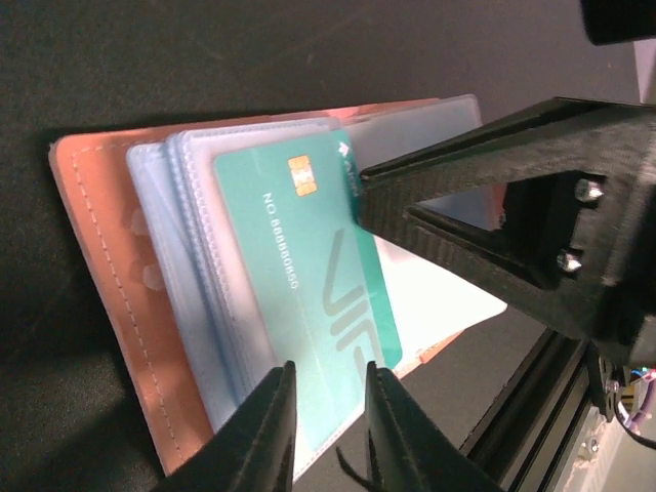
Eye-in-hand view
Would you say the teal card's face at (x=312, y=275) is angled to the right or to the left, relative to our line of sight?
To the right.

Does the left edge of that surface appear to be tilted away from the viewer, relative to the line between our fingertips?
No.

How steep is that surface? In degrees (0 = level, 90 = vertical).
2°.

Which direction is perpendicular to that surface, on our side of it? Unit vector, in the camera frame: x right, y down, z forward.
[0.70, -0.04, -0.72]

